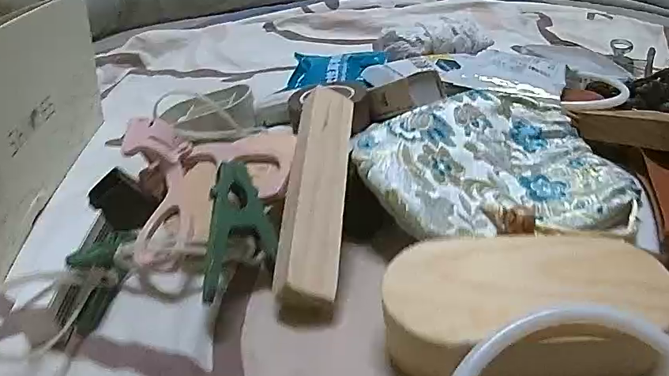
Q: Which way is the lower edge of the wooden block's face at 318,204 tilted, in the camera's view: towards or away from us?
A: towards us
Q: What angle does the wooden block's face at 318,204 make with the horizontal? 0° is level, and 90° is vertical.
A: 36°
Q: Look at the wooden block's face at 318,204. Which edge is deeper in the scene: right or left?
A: the right edge
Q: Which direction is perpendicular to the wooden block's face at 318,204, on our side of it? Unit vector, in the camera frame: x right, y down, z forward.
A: (0.39, -0.57, -0.73)
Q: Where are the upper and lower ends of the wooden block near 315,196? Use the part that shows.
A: 330,88 and 304,306
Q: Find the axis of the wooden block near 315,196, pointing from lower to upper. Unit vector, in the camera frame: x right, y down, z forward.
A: (0.07, -0.77, 0.63)
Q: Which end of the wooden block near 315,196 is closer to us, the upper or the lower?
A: the lower end
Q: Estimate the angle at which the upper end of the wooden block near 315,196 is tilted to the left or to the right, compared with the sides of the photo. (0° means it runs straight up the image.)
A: to the right by 7°
